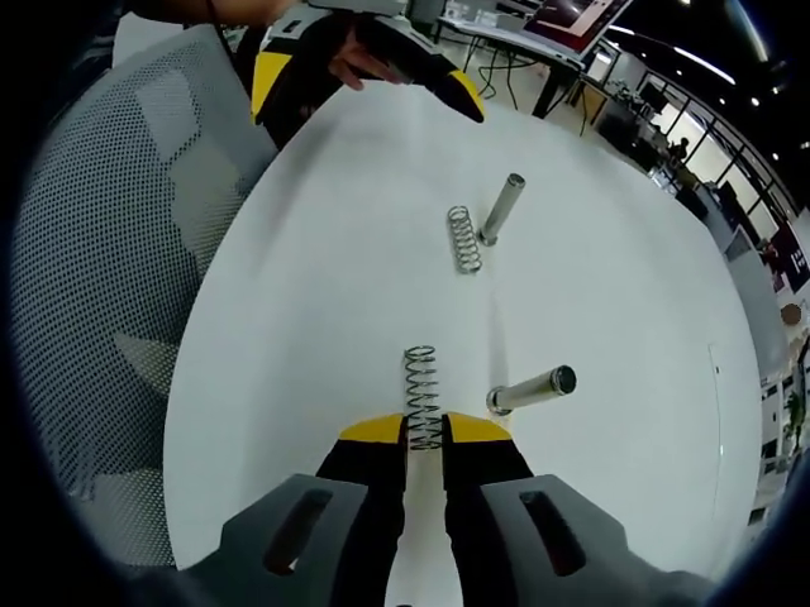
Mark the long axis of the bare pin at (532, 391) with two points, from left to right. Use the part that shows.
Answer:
(487, 405) and (575, 375)
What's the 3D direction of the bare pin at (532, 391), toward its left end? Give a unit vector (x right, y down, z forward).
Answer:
x=-0.13, y=0.45, z=0.88
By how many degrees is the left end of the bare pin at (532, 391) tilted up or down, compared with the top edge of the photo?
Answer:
down by 19°
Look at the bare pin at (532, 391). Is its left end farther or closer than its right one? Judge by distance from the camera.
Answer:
farther
